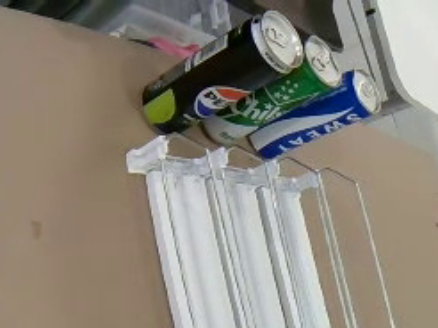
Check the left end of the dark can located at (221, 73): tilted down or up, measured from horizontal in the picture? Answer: down
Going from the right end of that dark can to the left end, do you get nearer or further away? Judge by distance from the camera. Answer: further away
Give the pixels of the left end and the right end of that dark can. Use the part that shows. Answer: (148, 120) and (296, 31)
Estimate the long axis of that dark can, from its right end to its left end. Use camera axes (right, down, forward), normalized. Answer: [-0.73, 0.39, 0.56]
